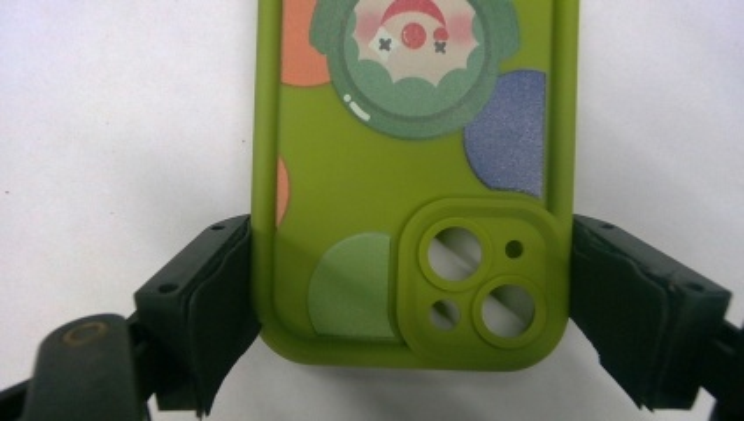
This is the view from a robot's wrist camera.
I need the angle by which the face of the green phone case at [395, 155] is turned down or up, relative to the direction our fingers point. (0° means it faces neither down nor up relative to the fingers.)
15° up
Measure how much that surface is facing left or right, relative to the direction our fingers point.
3° left
